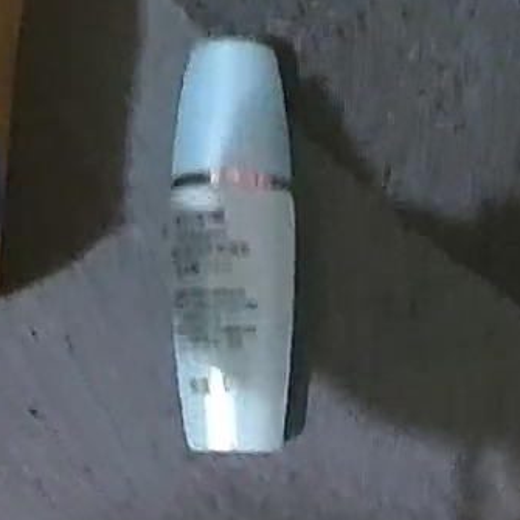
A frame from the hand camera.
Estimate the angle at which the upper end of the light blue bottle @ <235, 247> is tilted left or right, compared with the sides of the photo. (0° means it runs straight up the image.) 1 degree left
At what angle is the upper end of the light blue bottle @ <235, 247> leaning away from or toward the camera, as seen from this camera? 5 degrees away
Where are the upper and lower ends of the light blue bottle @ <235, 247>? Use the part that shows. <235, 36> and <240, 455>
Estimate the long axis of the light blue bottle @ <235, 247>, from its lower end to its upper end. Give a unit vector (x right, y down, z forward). [-0.01, -1.00, 0.07]
